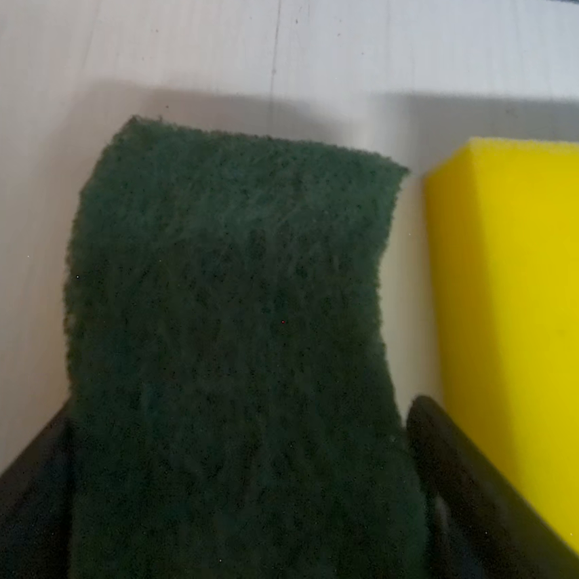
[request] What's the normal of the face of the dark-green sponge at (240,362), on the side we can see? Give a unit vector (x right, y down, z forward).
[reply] (0.17, -0.11, -0.98)
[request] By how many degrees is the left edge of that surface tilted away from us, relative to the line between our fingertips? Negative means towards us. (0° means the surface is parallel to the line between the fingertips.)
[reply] -5
